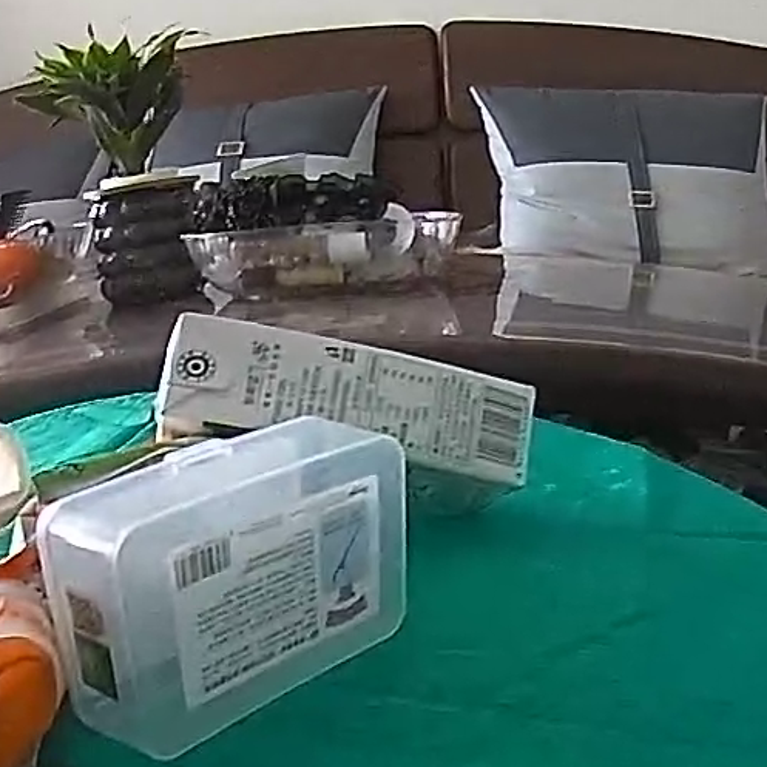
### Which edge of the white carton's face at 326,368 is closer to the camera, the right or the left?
Left.

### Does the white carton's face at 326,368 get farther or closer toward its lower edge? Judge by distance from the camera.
Closer.

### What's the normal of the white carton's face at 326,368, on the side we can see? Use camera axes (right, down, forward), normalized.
x=0.23, y=-0.33, z=-0.92

